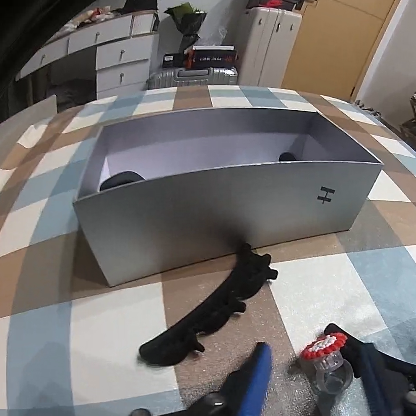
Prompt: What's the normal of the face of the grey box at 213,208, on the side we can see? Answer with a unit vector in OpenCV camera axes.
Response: (0.24, 0.61, -0.76)

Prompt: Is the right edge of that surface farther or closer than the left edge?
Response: Farther.

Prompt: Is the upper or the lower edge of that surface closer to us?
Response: The upper edge.

